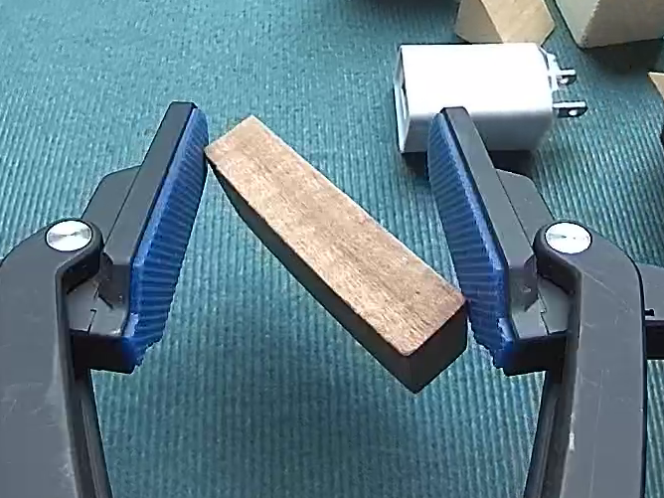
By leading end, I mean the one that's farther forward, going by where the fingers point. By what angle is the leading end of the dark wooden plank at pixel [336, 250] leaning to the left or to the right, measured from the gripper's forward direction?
To the left by 37 deg.
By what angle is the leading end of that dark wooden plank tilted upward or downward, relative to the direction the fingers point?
Upward by 11 deg.
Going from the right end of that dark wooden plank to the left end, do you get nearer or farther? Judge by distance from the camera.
Farther.
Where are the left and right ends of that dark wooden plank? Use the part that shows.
[222, 132] and [456, 359]
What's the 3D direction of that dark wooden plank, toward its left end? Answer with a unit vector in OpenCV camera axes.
[-0.62, -0.64, 0.45]
